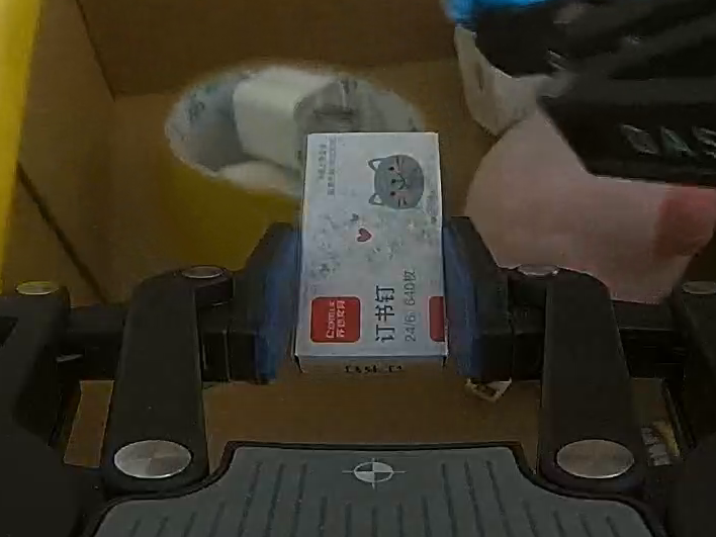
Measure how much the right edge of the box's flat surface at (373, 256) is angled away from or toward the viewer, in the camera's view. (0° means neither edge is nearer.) 2 deg toward
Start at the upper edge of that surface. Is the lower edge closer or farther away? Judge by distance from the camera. closer
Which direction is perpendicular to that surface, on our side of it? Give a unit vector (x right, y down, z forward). x=-0.05, y=-0.44, z=-0.90
